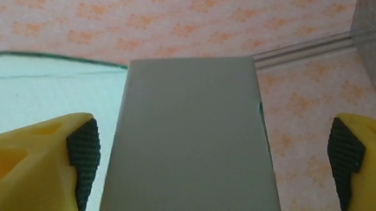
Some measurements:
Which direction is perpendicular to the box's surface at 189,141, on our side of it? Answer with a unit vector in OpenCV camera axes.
[-0.06, -0.56, -0.82]
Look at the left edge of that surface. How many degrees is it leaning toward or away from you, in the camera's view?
away by 4 degrees
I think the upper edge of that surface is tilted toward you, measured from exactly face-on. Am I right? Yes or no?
no
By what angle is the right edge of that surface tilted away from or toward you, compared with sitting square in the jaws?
0 degrees
